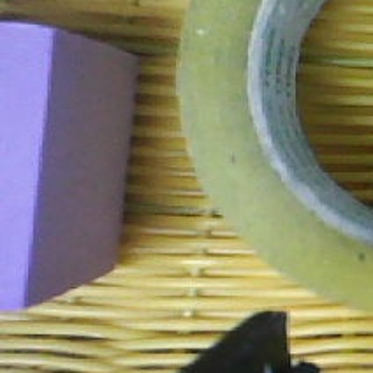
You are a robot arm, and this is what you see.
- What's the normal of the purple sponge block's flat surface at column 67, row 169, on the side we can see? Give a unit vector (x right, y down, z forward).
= [0.97, 0.08, -0.25]
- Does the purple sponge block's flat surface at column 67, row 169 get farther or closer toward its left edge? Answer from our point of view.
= closer
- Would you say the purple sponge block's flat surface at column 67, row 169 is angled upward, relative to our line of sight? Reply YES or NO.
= NO
